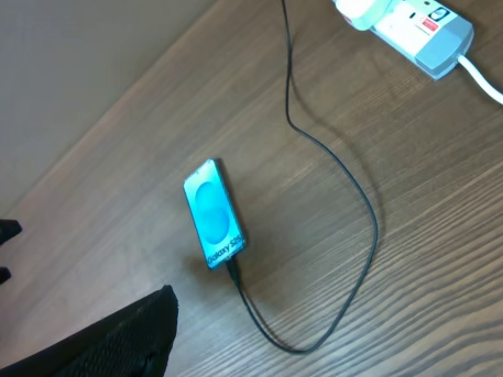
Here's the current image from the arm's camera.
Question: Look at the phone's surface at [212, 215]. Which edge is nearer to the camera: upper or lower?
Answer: lower

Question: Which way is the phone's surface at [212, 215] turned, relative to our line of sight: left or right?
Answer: left

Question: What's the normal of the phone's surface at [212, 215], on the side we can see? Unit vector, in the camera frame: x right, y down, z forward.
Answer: (-0.67, -0.19, -0.72)

